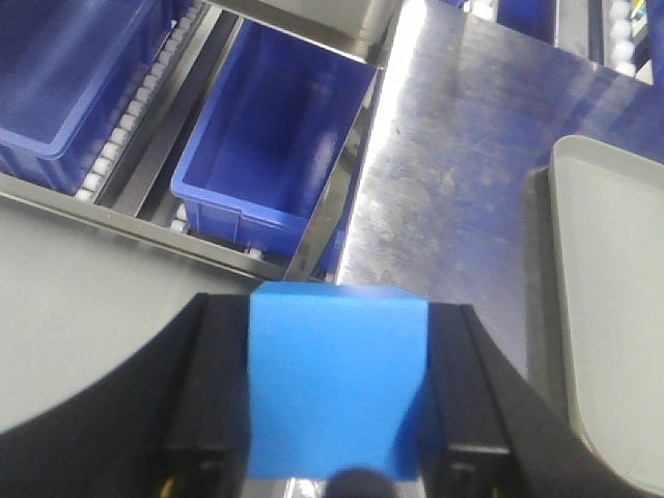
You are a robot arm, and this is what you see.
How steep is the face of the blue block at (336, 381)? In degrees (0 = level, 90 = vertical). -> 38°
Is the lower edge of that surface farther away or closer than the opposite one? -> farther away
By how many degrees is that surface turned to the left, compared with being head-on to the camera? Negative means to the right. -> -4
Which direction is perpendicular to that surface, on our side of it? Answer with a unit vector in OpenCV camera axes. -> [0.06, 0.08, -1.00]
